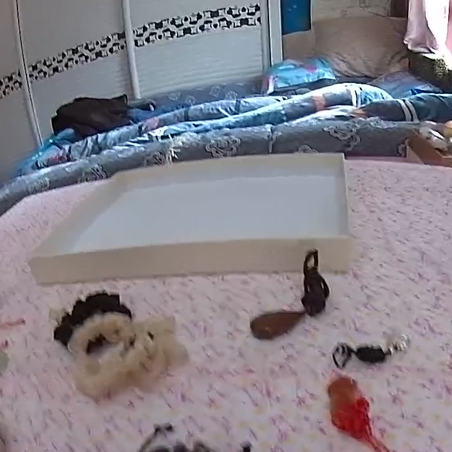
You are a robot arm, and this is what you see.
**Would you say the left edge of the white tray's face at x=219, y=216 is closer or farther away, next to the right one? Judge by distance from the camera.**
Farther away

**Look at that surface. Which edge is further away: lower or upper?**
Upper

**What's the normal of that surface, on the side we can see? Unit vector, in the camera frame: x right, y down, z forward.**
[-0.16, -0.88, -0.45]

